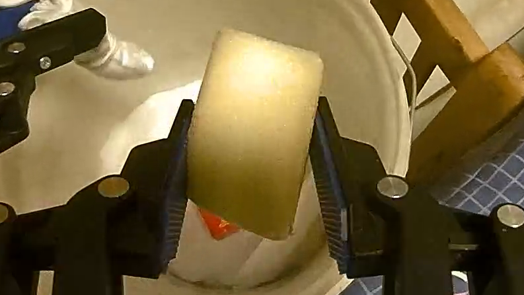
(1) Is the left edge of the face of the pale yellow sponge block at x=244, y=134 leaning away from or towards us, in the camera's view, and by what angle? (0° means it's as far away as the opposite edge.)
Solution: Away from us by 5°.
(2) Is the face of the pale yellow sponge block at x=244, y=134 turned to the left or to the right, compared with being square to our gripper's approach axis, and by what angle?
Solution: To the left by 4°.
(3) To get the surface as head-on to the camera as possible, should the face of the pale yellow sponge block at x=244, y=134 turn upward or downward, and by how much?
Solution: Turn it upward by 2°.
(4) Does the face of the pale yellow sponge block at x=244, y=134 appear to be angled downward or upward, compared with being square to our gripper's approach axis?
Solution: Upward.
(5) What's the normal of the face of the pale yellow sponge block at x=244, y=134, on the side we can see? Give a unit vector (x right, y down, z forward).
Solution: (-0.04, 0.07, -1.00)
